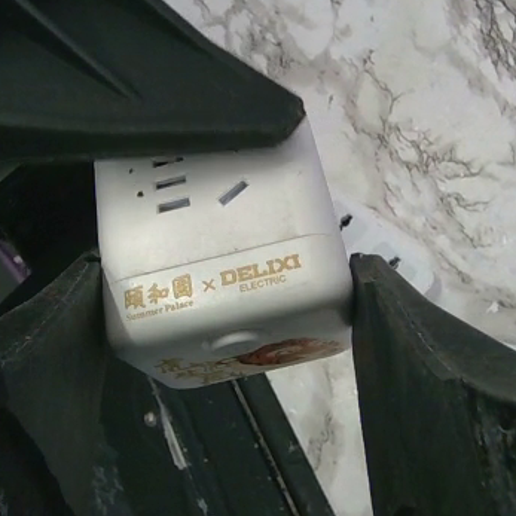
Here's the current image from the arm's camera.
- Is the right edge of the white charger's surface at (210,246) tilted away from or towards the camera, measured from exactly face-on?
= Towards.
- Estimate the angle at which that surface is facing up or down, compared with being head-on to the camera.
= 21 degrees up.
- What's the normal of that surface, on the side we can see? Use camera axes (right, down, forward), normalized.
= x=-0.14, y=-0.33, z=-0.93
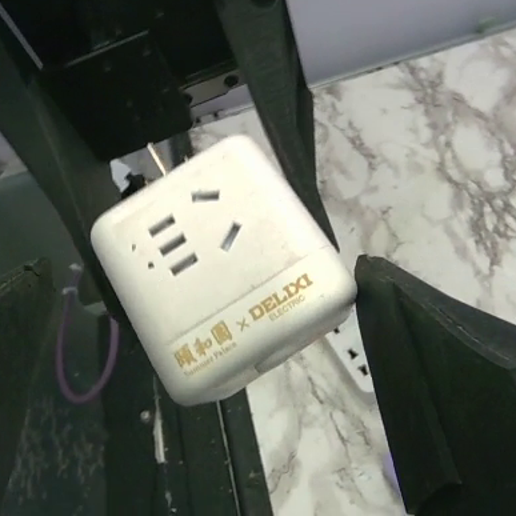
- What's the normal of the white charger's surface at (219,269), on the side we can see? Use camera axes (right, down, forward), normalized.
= x=-0.11, y=-0.24, z=-0.96
